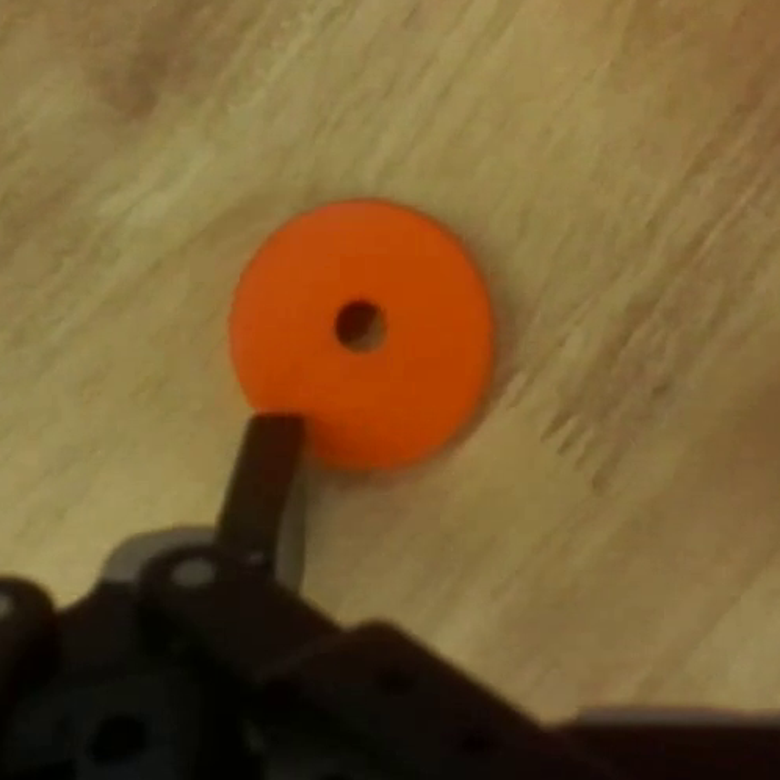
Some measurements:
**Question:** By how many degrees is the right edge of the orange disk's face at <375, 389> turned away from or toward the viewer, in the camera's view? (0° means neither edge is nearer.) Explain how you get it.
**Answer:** Normal (right, down, forward): (0.01, 0.01, -1.00)
Result: 0 deg

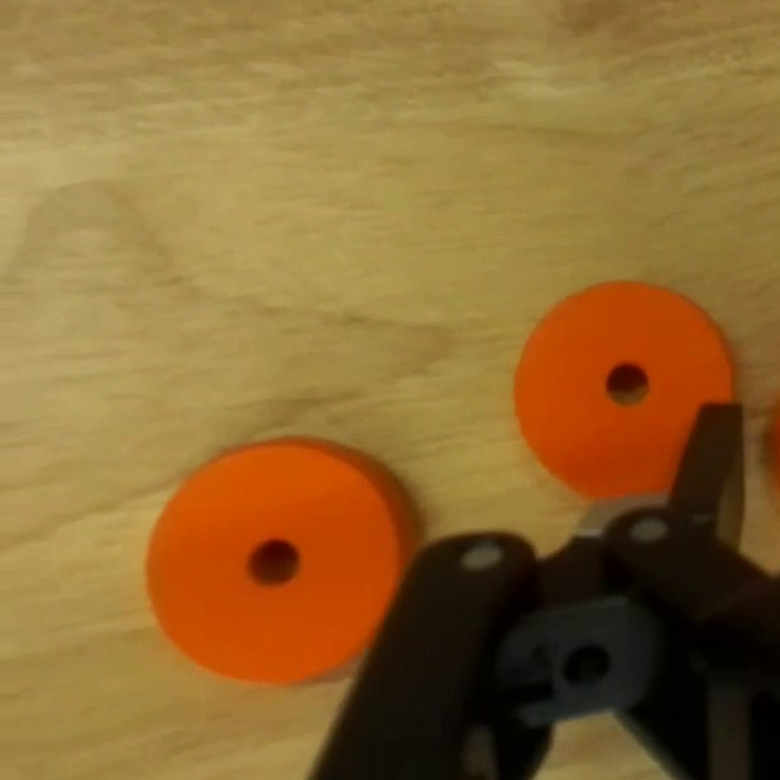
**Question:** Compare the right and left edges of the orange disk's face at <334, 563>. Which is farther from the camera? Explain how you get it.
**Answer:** Normal (right, down, forward): (-0.21, -0.03, -0.98)
Result: The left edge

